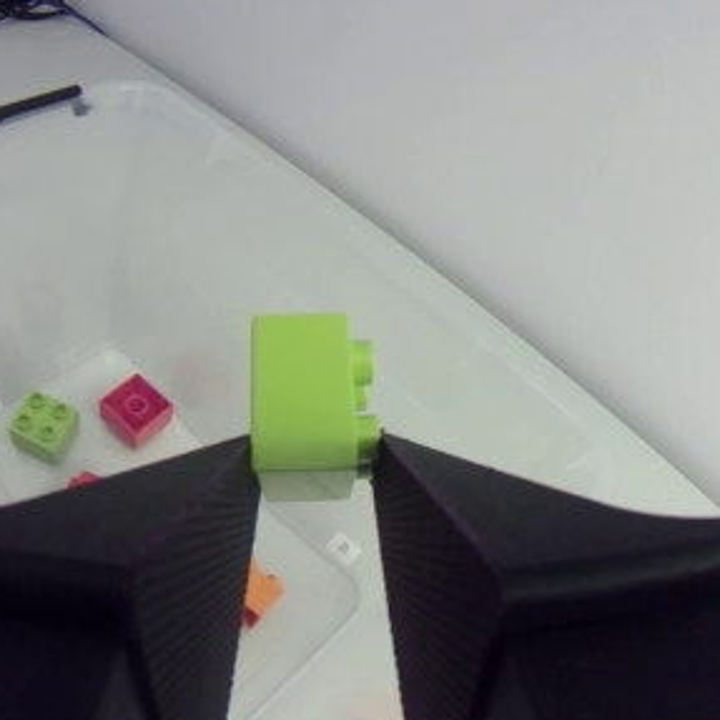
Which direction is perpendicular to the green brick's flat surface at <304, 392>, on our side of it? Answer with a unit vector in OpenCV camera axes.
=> (0.06, -0.39, -0.92)
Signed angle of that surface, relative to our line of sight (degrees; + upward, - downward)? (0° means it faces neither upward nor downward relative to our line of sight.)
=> 20
